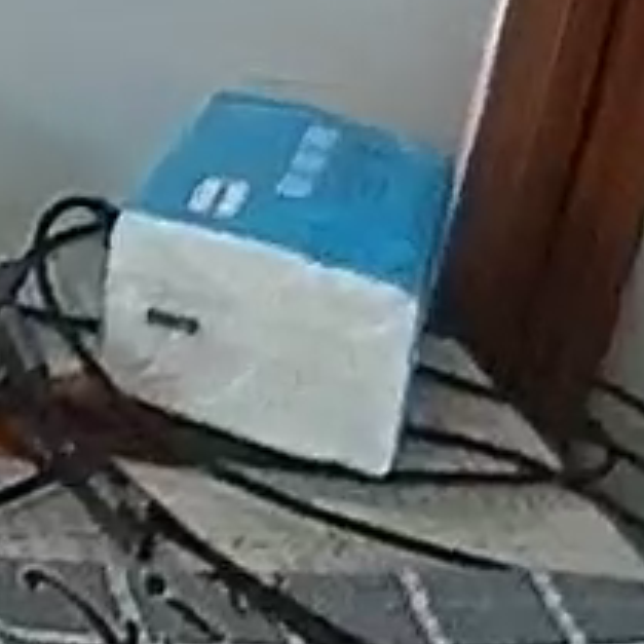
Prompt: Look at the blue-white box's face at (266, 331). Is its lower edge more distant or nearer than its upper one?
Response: more distant

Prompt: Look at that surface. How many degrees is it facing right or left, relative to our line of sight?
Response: 9° left

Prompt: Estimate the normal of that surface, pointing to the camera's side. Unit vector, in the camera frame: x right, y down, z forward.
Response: x=-0.13, y=0.31, z=-0.94

